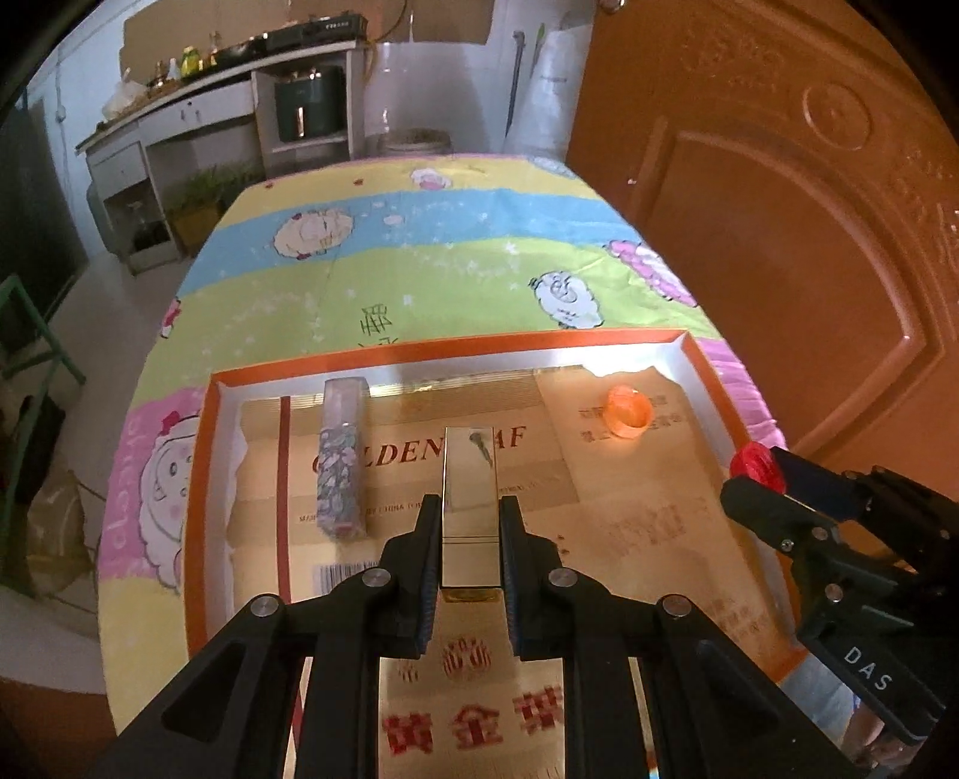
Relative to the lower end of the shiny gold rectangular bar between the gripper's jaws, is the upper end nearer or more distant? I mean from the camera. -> More distant.
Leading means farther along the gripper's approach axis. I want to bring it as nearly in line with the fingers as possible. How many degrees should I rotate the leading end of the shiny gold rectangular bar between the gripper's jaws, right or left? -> Turn it right by 2°.
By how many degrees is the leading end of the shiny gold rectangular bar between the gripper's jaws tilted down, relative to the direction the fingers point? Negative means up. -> -30
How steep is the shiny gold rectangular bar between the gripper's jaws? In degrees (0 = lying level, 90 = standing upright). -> 11°.
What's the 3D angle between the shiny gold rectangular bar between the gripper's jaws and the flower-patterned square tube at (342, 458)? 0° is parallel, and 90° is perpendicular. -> 12°.
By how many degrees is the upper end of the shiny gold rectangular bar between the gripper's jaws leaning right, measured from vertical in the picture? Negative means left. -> -2
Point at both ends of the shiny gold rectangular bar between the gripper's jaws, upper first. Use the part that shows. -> (466, 426) and (471, 590)
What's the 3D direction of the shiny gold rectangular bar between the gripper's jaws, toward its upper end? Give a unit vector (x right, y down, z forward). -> [-0.04, -0.67, 0.74]
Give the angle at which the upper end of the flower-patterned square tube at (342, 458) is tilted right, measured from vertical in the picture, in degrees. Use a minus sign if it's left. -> 3
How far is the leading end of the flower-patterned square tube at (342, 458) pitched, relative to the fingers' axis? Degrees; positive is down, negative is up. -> -41
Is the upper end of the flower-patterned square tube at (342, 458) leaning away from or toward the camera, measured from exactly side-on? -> Away from the camera.
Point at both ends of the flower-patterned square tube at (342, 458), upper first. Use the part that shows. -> (349, 376) and (340, 540)
